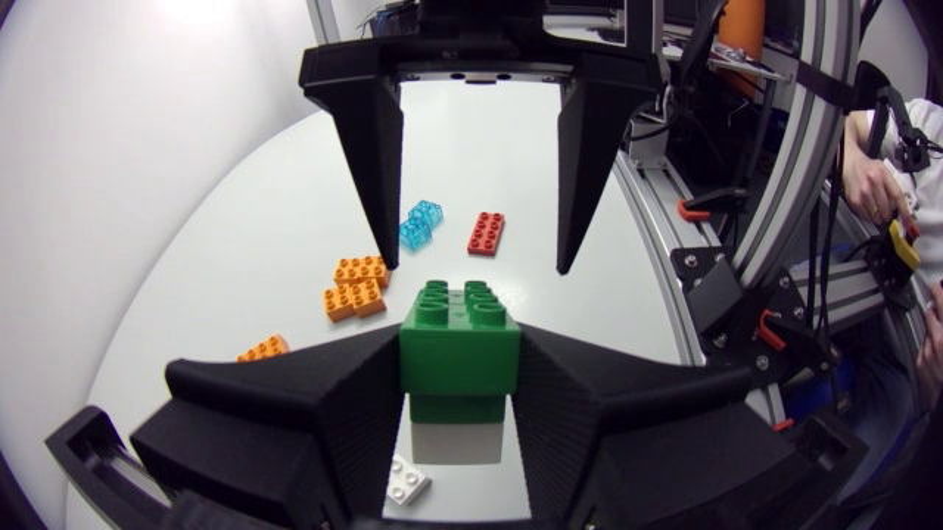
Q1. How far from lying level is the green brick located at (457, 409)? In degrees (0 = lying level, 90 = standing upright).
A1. 7 degrees.

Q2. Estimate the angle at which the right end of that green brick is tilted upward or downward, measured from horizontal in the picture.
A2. Up by 1 degree.

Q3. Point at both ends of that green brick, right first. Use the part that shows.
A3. (504, 408) and (409, 409)

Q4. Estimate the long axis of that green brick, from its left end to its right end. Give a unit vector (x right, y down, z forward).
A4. (1.00, -0.02, 0.02)

